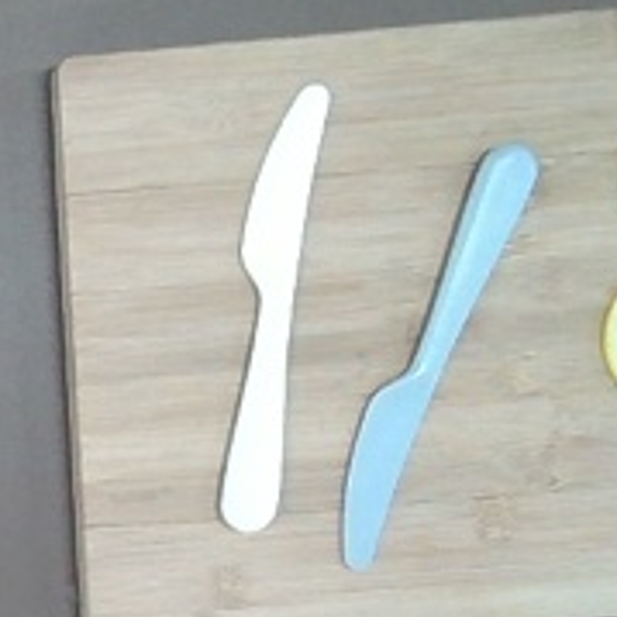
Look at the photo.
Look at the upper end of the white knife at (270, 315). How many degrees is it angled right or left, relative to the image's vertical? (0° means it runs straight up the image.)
right by 6°
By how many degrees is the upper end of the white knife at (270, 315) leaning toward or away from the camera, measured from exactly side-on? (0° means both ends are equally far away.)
away from the camera by 3°
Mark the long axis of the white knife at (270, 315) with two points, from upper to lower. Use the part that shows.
(294, 84) and (248, 532)
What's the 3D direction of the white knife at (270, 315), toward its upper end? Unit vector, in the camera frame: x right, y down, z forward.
(0.07, -1.00, 0.06)
